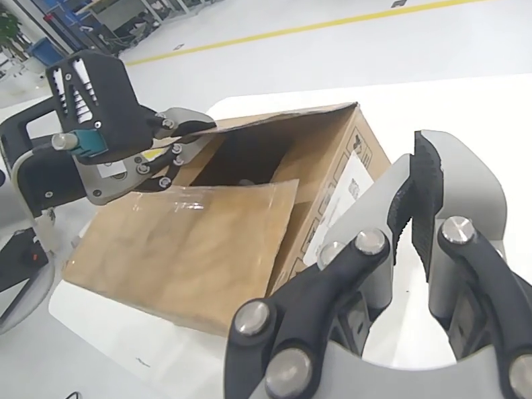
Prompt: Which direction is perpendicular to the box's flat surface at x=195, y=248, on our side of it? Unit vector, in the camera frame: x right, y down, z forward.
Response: x=-0.65, y=-0.42, z=-0.64

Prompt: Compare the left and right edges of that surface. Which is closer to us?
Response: The right edge

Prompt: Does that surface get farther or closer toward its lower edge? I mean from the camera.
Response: Closer

